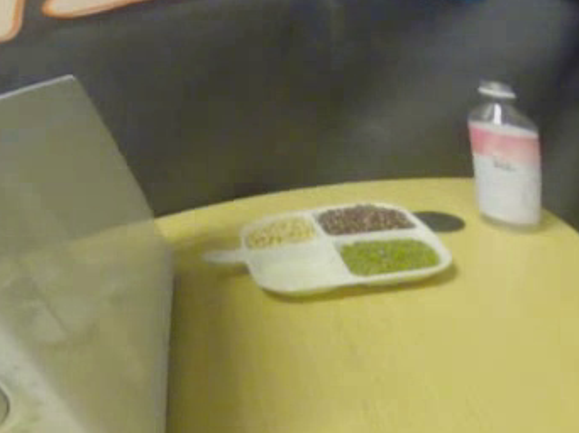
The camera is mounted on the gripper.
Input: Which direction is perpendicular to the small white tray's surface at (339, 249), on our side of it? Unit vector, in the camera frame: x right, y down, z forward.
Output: (-0.19, -0.89, -0.42)
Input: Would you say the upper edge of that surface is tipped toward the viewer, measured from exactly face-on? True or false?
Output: False.
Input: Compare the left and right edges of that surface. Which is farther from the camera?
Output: Left.
